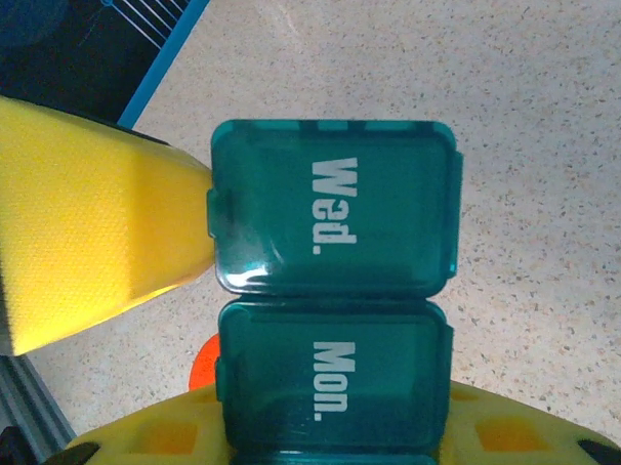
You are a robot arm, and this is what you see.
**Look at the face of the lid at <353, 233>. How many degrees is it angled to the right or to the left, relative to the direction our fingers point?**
1° to the right

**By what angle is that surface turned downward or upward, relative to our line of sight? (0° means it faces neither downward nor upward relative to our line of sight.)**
5° downward

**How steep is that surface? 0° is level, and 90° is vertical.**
42°

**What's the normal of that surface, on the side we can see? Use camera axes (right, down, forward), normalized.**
(-0.05, 0.09, -0.99)

